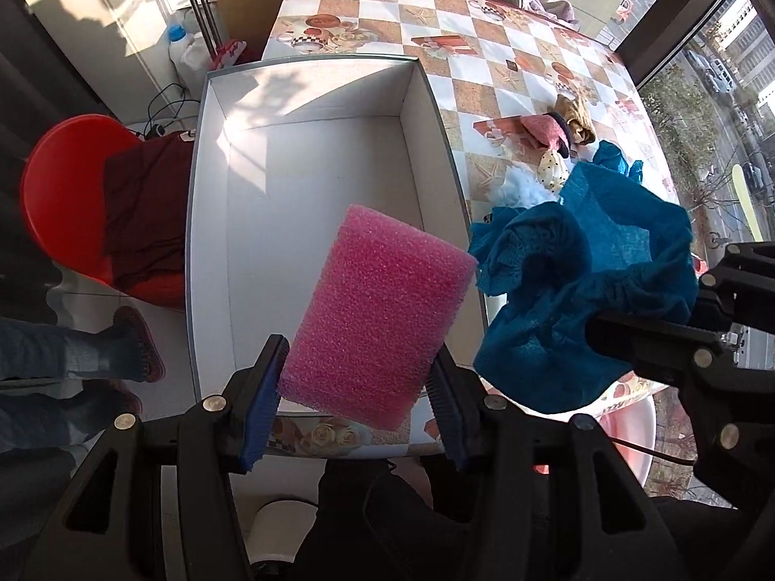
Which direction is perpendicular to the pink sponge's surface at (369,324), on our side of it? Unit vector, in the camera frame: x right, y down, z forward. [0.09, 0.00, -1.00]
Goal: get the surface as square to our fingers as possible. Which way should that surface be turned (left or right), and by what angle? Turn it 2° right
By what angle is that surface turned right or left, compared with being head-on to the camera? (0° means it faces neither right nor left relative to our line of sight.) 2° right
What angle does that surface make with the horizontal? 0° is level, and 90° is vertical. 8°
